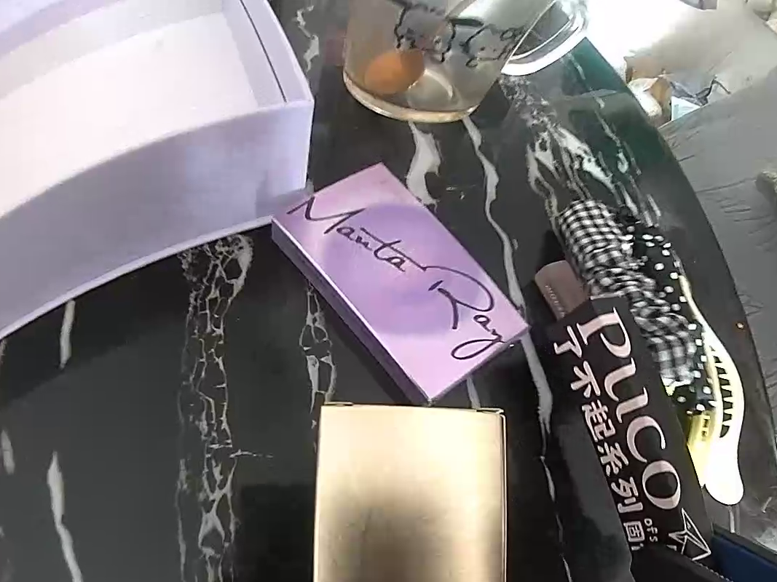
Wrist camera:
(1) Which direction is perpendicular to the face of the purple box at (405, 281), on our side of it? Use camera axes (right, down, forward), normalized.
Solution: x=0.19, y=-0.47, z=-0.86
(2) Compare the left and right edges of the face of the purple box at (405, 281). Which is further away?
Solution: The right edge.
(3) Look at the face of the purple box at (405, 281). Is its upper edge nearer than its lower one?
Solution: No.
